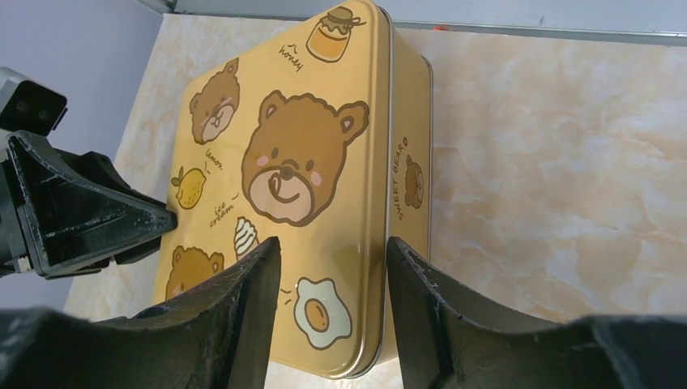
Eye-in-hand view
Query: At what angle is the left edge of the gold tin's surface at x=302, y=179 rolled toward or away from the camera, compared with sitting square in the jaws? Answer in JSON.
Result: {"direction": "away", "degrees": 38}
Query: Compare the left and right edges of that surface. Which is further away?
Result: left
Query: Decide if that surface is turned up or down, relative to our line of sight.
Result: up
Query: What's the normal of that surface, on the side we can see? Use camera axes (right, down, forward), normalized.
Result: x=-0.61, y=-0.16, z=-0.78
